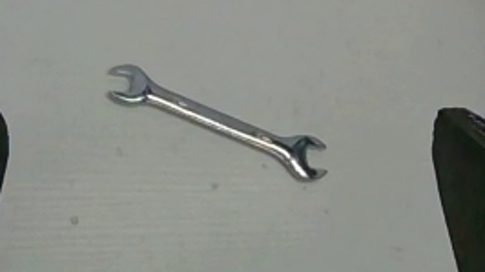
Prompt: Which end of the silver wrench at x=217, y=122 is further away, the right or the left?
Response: Right.

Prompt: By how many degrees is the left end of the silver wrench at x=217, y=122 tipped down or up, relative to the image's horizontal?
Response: Up by 22°.

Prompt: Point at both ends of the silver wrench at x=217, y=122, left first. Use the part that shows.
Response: x=107, y=76 and x=328, y=167

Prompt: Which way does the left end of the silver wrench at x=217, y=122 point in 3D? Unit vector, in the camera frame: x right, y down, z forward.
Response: (-0.89, -0.36, -0.27)

